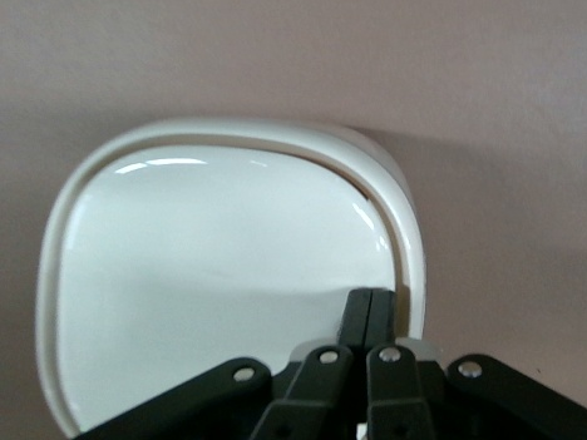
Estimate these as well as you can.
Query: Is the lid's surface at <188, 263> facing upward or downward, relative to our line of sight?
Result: down
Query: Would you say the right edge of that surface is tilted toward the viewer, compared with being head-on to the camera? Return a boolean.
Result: true
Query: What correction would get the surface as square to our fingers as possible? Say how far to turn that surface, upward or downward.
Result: turn it up by 1 degree
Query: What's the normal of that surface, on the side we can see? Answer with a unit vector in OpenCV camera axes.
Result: x=-0.24, y=0.30, z=-0.92
